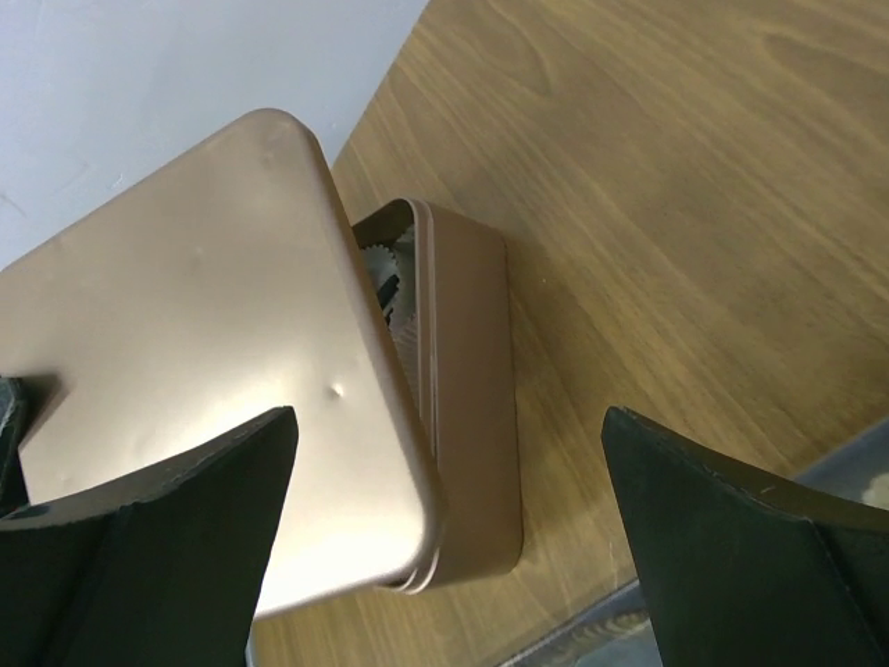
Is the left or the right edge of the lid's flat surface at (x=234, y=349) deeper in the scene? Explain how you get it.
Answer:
Normal (right, down, forward): x=-0.32, y=-0.09, z=-0.94
Result: left
